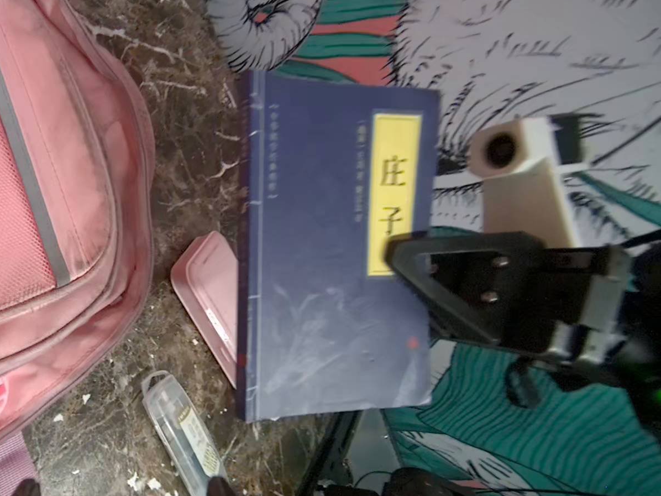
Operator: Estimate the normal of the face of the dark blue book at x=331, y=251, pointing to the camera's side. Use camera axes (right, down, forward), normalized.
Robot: x=0.66, y=-0.01, z=-0.76
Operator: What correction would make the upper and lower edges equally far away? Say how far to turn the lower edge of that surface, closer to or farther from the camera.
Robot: 0°
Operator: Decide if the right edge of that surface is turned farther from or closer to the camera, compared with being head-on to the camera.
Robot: farther
